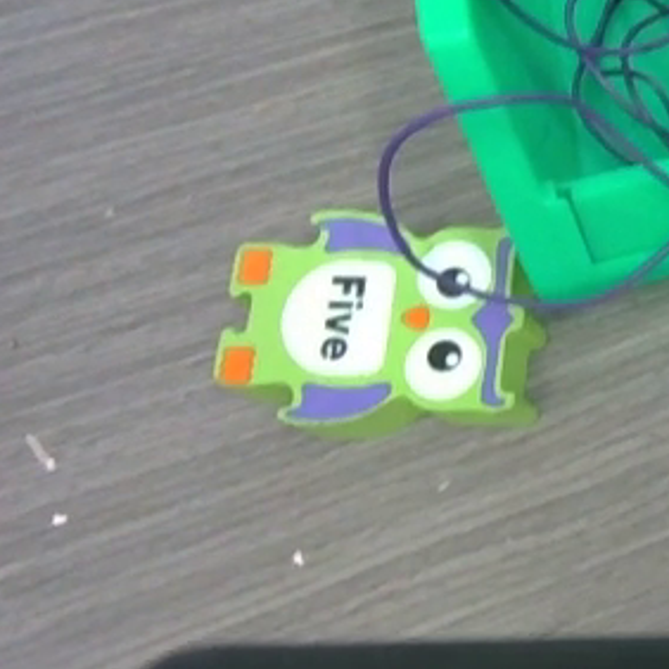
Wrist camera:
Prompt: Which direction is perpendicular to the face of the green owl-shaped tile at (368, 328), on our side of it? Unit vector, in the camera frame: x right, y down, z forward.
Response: x=-0.42, y=-0.28, z=-0.86

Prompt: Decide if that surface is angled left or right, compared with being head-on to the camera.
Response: left

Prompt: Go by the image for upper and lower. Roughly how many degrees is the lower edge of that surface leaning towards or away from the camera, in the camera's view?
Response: 18 deg towards the camera

